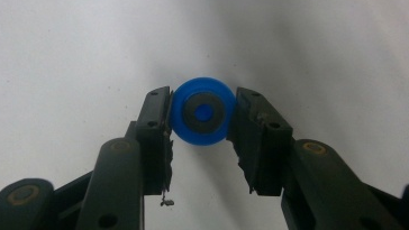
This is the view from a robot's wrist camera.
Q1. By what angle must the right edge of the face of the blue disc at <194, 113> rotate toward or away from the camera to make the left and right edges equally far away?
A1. turn it 5° toward the camera

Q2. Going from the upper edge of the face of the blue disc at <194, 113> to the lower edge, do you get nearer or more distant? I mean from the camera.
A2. more distant

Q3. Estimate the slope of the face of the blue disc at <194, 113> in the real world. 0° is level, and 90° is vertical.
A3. 10°

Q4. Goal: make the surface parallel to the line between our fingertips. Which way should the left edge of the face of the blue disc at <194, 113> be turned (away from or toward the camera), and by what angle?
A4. 0°

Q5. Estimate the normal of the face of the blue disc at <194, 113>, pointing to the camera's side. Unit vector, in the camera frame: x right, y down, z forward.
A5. x=0.11, y=0.35, z=-0.93

